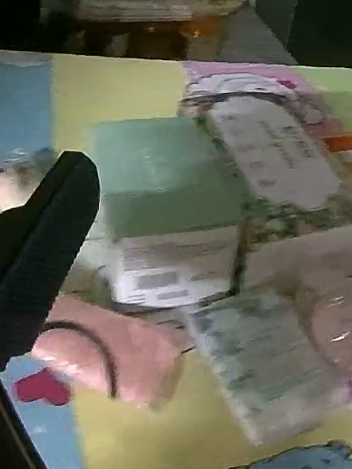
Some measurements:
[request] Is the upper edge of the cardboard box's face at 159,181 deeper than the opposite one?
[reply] Yes.
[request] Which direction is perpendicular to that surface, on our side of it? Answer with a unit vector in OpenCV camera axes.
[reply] [0.06, -0.65, -0.76]
